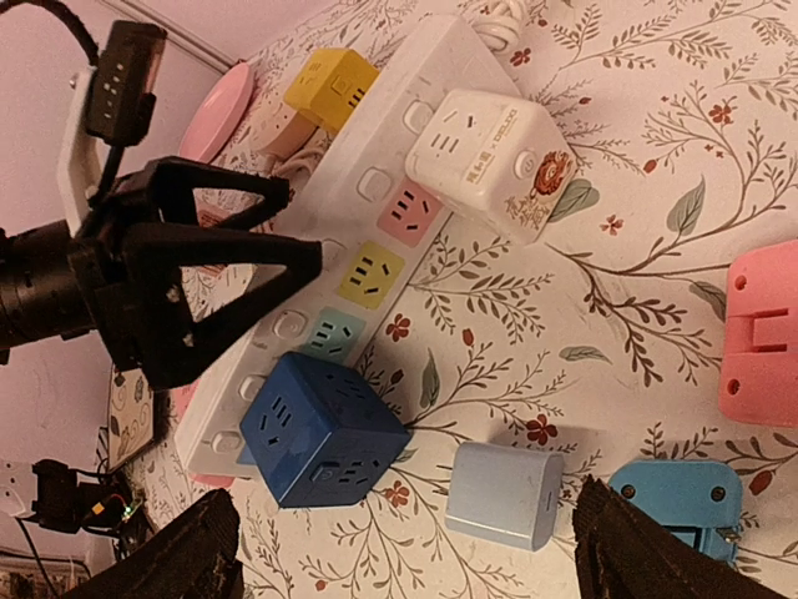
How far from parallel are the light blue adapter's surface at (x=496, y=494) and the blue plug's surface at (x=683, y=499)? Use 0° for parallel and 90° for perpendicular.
0°
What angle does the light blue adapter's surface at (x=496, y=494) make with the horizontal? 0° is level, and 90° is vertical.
2°
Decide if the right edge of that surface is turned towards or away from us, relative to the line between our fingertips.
Towards us
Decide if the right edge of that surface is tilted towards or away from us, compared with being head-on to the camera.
Towards us
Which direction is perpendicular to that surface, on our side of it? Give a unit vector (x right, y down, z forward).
[-0.62, -0.32, -0.72]
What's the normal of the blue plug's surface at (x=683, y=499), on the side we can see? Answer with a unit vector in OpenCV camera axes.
[-0.61, -0.31, -0.72]
